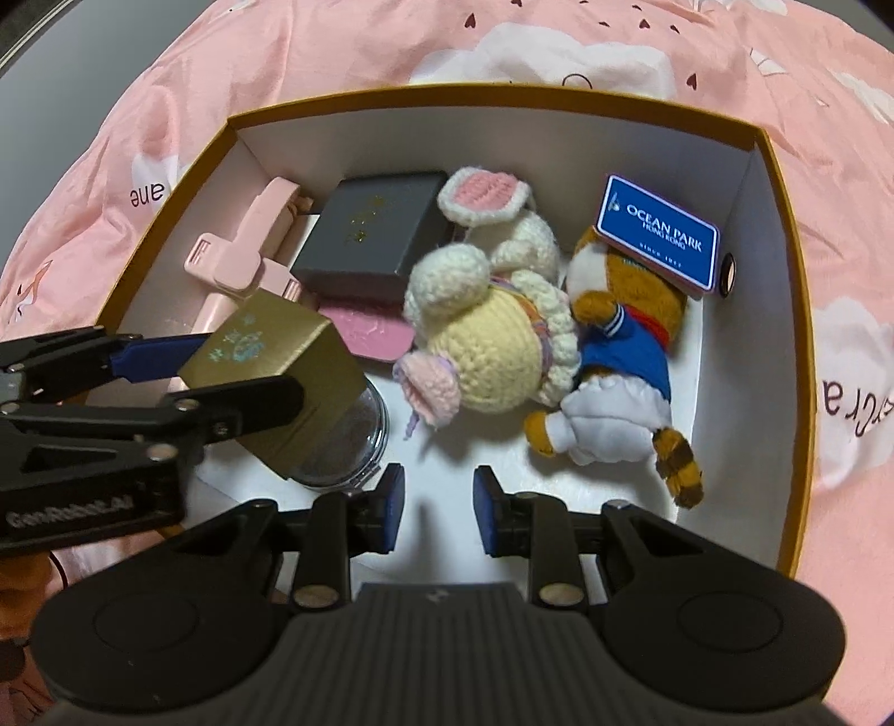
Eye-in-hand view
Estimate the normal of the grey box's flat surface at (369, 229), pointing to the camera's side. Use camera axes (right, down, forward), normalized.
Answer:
x=-0.32, y=-0.38, z=-0.87
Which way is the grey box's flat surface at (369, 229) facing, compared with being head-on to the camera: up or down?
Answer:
up
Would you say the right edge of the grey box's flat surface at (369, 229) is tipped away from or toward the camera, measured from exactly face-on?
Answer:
toward
